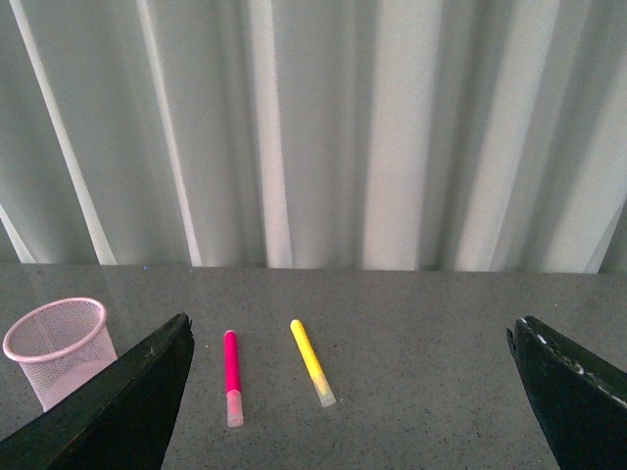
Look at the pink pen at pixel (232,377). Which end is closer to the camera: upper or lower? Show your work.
Ends: lower (235,426); upper (229,330)
Axis, upper to lower (right, down, forward): x=0.22, y=0.50, z=-0.84
Result: Lower.

